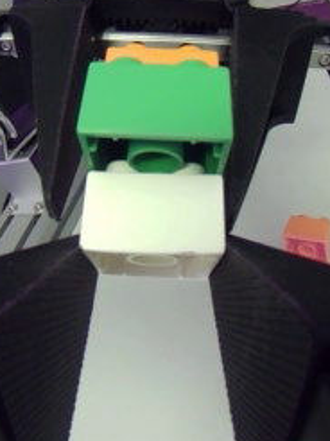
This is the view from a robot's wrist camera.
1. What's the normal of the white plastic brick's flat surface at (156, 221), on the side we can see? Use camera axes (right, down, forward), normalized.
(-0.02, -0.32, -0.95)
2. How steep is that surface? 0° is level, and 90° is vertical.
31°
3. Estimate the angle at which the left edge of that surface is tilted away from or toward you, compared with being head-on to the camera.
2° away
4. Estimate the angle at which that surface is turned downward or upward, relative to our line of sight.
19° up
